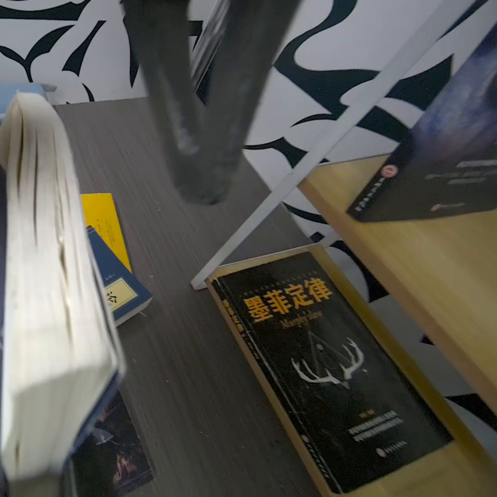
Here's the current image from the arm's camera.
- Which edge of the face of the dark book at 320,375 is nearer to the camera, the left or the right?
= Left
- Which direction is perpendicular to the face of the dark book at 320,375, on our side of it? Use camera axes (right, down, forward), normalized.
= [0.51, -0.51, -0.69]
